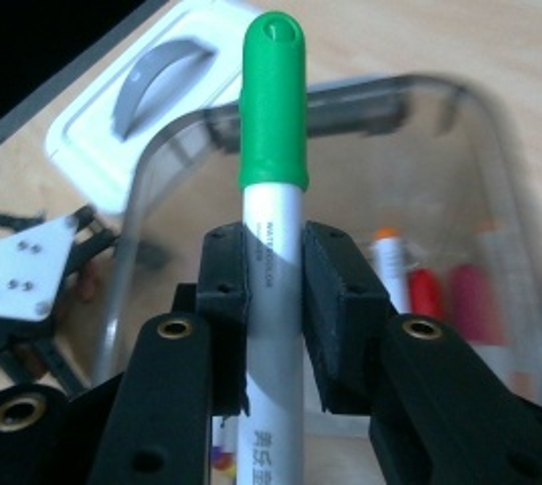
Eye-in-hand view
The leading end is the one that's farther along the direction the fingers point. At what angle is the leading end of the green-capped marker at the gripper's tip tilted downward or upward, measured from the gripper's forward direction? 67 degrees up.
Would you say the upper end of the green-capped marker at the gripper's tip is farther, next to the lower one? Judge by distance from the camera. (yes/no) Yes.
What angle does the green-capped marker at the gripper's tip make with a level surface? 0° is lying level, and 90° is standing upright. 19 degrees.
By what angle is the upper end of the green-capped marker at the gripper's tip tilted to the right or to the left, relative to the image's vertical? 1 degree left.
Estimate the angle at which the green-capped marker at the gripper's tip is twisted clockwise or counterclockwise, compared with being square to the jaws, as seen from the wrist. 0 degrees.
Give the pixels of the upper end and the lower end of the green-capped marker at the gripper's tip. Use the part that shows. column 273, row 12 and column 276, row 189
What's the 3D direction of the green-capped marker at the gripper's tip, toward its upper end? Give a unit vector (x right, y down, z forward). (-0.01, -1.00, 0.09)
